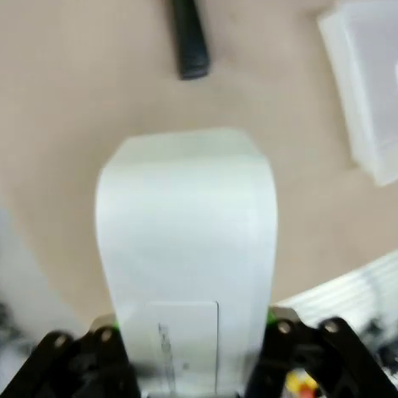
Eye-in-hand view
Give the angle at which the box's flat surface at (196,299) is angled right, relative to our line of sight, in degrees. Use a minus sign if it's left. 3
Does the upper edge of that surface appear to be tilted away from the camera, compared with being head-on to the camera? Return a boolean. false
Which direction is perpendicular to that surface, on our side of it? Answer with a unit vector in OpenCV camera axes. [0.05, 0.35, -0.93]
